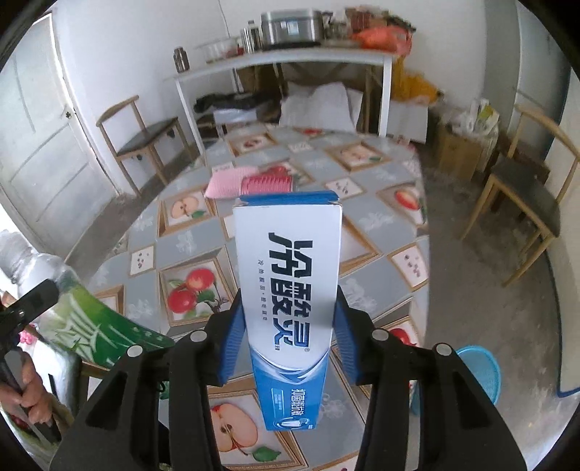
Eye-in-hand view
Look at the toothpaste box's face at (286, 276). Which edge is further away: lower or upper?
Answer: the lower edge
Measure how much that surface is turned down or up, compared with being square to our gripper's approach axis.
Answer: 1 deg down
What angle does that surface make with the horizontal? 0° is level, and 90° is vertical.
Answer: 57 deg
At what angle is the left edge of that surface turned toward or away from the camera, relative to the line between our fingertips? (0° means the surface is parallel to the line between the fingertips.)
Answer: 2 deg away from the camera
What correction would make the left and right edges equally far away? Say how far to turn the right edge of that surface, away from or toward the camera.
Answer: turn it 2 deg away from the camera
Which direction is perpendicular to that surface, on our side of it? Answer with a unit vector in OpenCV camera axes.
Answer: [-0.01, 0.25, -0.97]
